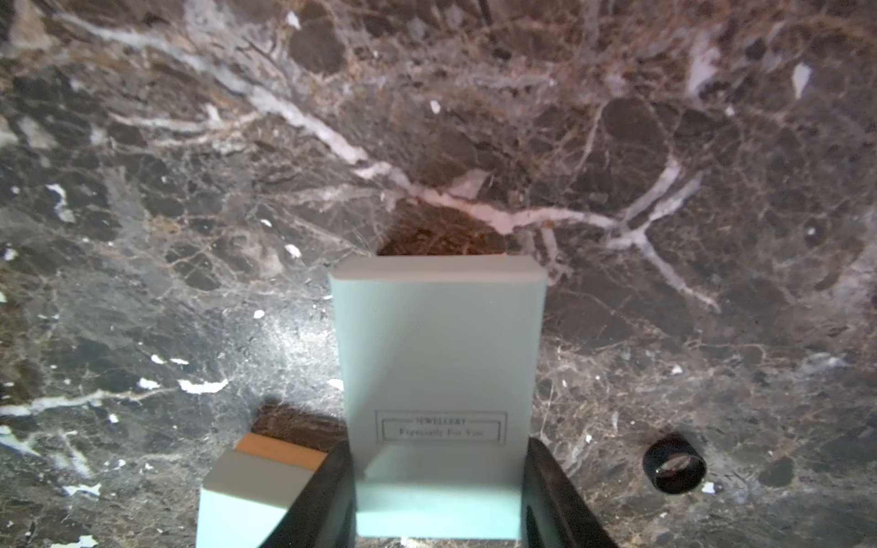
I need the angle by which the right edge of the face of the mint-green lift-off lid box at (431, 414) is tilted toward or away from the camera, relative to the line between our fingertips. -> 0°
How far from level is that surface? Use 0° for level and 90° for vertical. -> 4°
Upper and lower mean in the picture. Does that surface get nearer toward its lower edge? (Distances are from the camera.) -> No
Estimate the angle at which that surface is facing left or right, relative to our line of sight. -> 1° left
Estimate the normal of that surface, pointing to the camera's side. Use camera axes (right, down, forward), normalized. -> x=0.00, y=0.25, z=-0.97
